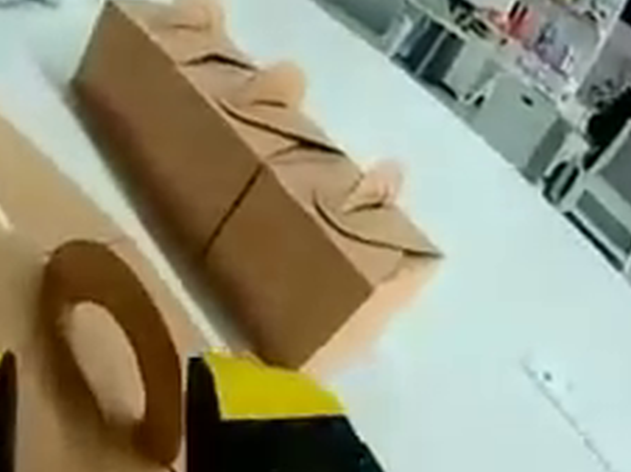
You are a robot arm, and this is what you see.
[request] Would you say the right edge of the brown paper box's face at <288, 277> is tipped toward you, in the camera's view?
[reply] yes
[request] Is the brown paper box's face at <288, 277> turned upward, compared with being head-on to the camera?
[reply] no
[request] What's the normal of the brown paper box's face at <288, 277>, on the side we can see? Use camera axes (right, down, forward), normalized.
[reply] x=-0.56, y=0.11, z=-0.82
